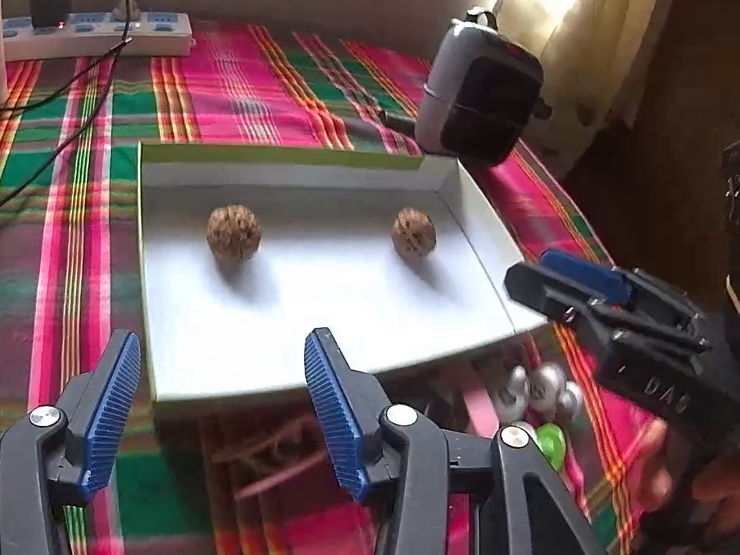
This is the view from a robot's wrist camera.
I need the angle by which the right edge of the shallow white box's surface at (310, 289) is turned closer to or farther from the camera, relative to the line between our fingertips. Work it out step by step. Normal (right, down, forward): x=0.43, y=-0.56, z=-0.71
Line between the fingertips: x=0.93, y=-0.01, z=0.38
Result: 8° farther
